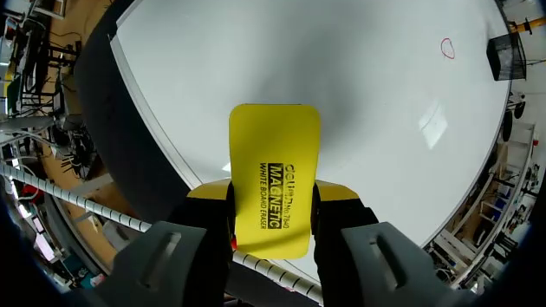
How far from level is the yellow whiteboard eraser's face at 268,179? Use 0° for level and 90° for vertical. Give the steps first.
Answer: Normal (right, down, forward): x=0.02, y=0.22, z=-0.97
Up: x=-0.03, y=0.27, z=-0.96
Result: 4 deg
